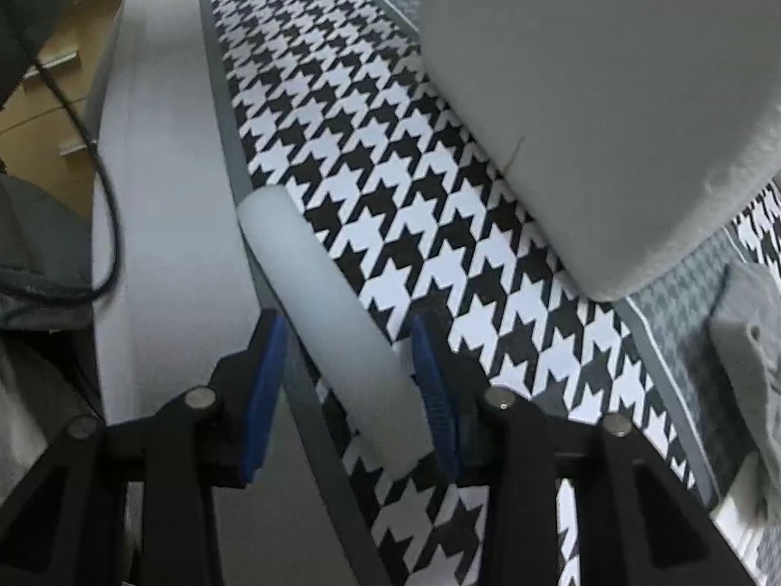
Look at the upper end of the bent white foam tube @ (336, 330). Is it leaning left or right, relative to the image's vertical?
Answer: left
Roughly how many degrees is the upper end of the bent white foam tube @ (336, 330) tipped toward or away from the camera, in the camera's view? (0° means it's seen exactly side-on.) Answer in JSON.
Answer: {"direction": "away", "degrees": 17}
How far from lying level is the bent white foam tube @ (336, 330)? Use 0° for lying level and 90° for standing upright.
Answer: 2°
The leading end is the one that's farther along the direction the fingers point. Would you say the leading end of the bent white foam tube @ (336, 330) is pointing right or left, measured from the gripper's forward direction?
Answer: left
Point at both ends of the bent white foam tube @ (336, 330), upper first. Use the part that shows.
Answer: (255, 191) and (423, 464)
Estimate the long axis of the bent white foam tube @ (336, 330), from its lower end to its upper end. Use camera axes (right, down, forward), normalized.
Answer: (-0.55, -0.79, 0.26)
